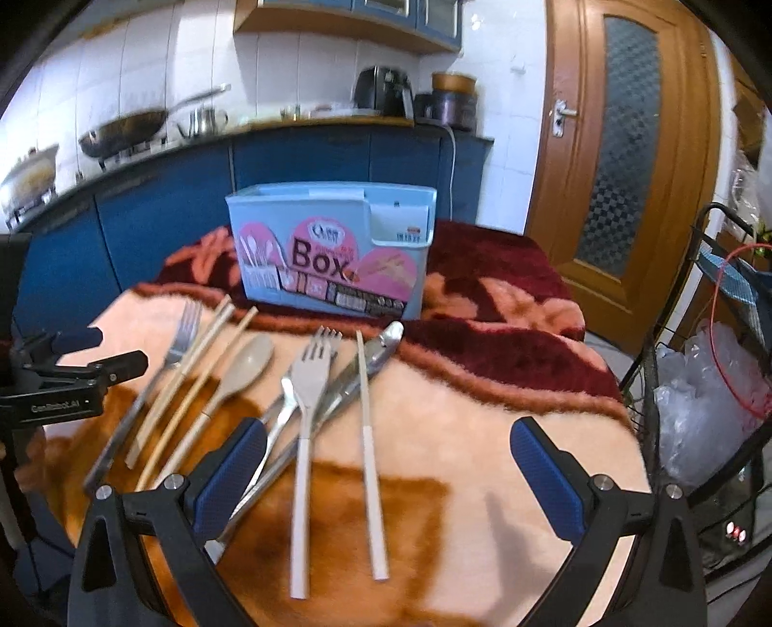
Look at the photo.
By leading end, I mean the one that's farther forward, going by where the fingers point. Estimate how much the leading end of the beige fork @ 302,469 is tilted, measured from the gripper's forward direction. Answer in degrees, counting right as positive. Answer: -5
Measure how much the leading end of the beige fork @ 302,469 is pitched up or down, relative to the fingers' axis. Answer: up by 29°
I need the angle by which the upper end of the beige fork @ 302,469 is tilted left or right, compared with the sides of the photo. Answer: right by 3°
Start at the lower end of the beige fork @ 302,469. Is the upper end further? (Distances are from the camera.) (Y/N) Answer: Y
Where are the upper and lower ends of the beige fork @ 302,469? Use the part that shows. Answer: 315,336 and 300,599
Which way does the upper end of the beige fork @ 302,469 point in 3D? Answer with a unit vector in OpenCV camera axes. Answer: [-0.07, -0.64, 0.76]
